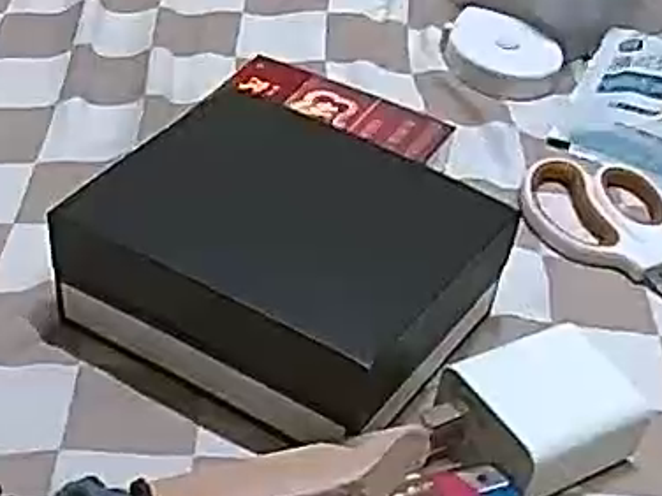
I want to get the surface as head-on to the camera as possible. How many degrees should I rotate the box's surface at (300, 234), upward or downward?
turn it 49° down

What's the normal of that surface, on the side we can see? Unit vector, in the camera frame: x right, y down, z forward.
x=0.11, y=-0.75, z=-0.65

